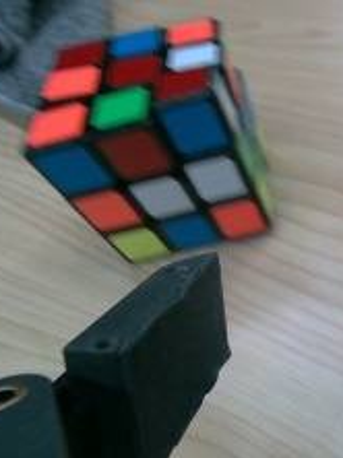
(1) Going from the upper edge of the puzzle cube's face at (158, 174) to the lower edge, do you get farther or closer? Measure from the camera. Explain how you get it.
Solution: Normal (right, down, forward): [-0.02, 0.73, -0.68]
Result: Farther
